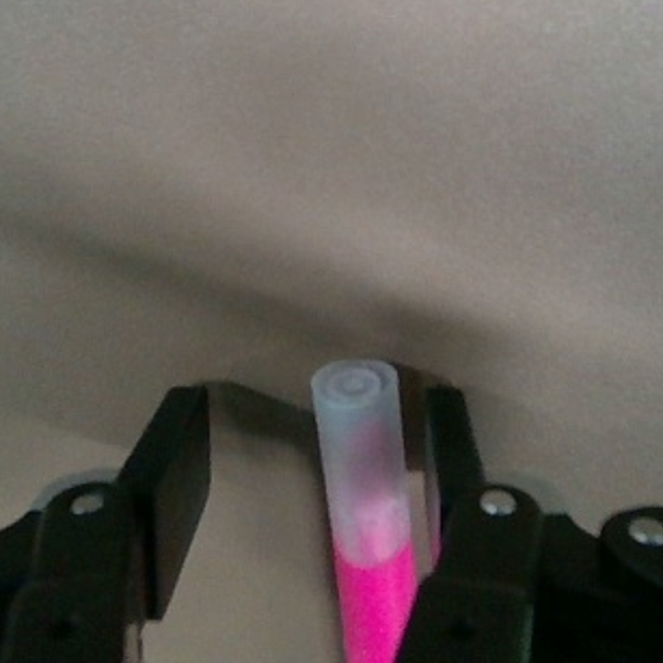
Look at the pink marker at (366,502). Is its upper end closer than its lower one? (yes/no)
yes
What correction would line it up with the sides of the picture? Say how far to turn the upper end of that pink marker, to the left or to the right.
turn it 7 deg right
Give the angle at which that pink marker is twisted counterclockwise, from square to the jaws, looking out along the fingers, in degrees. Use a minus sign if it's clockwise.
5
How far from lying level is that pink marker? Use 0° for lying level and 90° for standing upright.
1 deg
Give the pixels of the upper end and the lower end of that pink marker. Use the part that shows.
(347,360) and (387,662)
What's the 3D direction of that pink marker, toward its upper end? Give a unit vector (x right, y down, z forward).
(-0.12, -0.85, -0.50)
